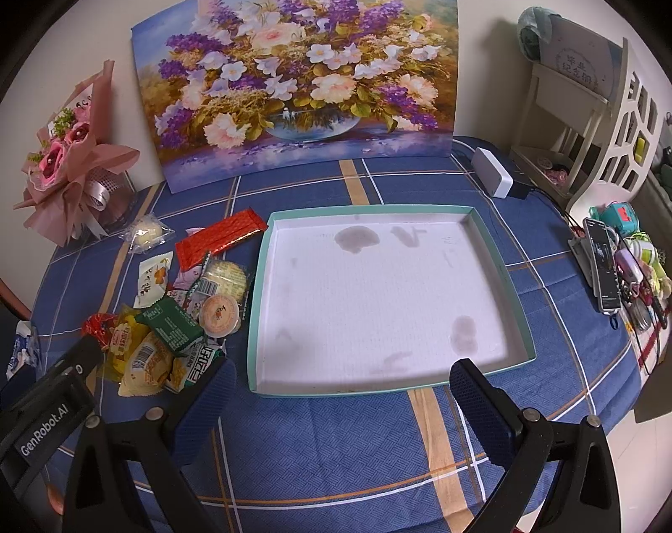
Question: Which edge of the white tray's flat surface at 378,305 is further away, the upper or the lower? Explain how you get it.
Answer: Normal (right, down, forward): [-0.04, -0.59, -0.80]
Result: the upper edge

